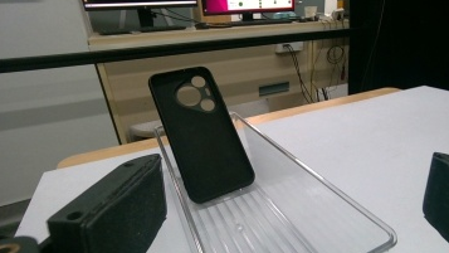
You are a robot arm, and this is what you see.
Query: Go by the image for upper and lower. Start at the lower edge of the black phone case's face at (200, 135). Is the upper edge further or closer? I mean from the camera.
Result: Further
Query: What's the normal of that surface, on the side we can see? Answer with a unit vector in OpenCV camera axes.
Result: x=0.15, y=-0.43, z=-0.89
